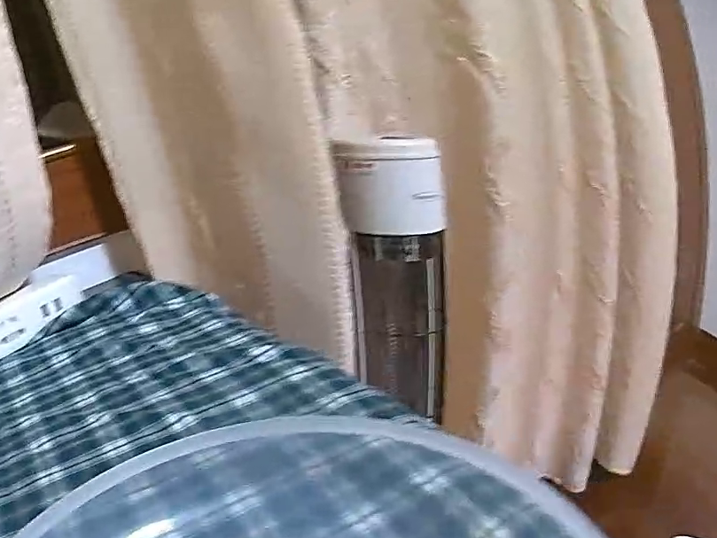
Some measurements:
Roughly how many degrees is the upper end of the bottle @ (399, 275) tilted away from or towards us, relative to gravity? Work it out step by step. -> Ends: upper (384, 135); lower (400, 417)
Axis, lower to upper (right, down, forward): [-0.06, -0.90, -0.44]
Up: [-0.07, -0.95, -0.30]
Result: Towards us by 9°
